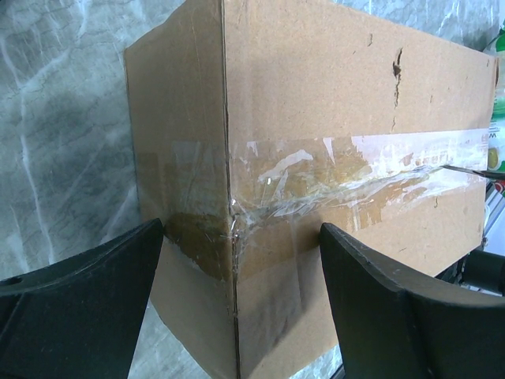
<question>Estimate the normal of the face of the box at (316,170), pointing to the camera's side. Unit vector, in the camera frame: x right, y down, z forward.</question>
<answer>(0.61, 0.13, -0.78)</answer>
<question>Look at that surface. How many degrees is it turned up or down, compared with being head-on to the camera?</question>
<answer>Down by 7 degrees.</answer>
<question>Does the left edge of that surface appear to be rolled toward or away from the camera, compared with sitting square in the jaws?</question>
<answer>Toward.</answer>
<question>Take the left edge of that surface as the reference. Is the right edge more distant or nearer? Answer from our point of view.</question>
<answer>More distant.</answer>
